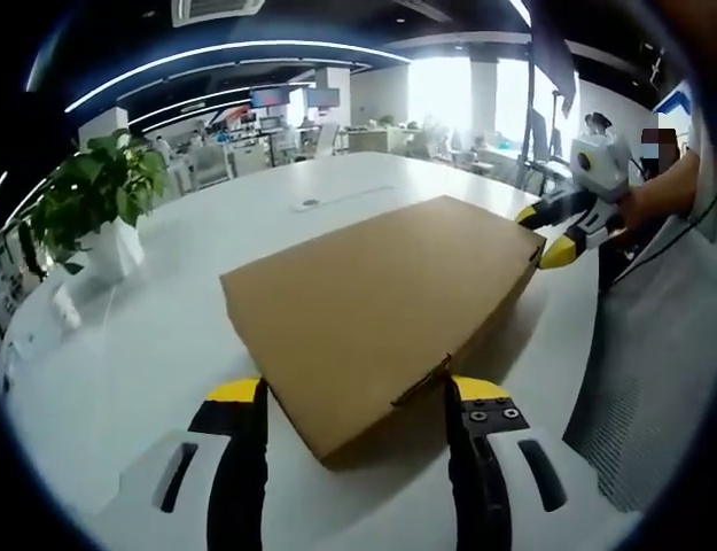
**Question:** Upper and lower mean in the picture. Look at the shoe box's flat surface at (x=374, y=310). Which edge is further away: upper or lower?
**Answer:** upper

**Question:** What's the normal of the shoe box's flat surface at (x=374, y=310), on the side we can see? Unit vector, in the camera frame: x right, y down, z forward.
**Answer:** [-0.01, -0.79, -0.61]

